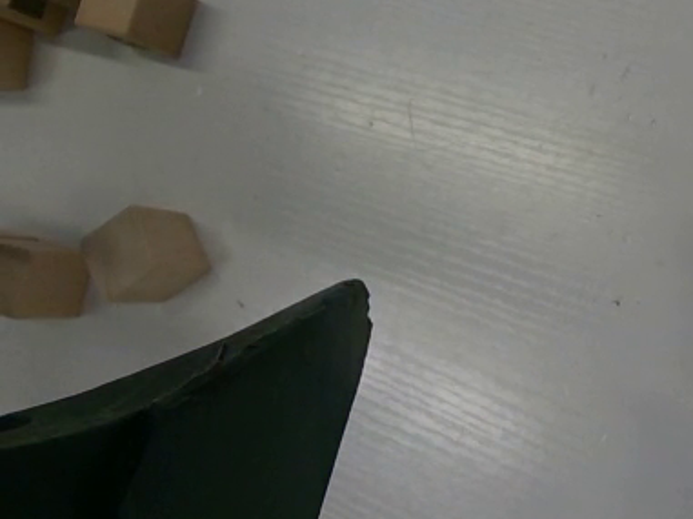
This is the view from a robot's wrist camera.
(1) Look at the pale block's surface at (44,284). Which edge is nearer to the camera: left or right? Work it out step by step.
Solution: Normal (right, down, forward): x=0.83, y=0.17, z=-0.54
Result: Left.
